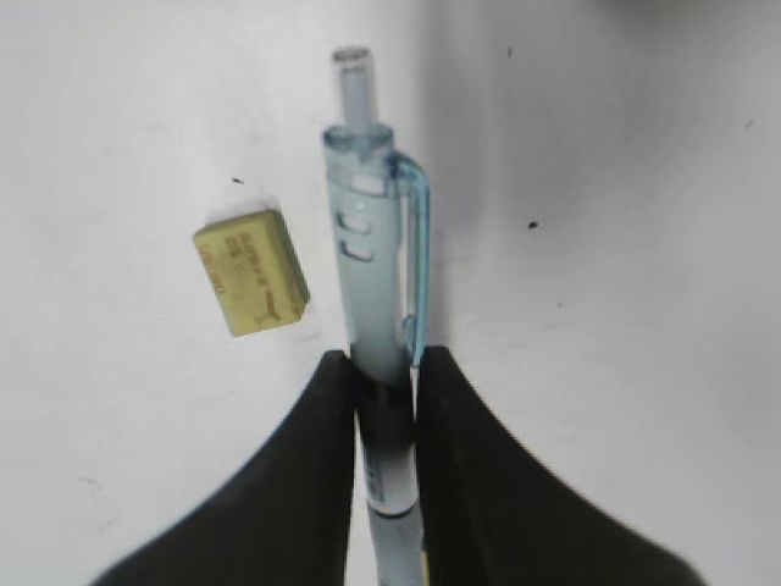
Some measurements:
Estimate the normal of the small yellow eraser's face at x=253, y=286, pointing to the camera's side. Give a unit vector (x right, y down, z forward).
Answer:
x=-0.12, y=0.44, z=-0.89
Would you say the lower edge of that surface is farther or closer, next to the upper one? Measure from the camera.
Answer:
Farther.
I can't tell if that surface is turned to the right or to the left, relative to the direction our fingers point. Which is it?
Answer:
To the left.
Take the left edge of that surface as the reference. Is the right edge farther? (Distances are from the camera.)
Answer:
No.
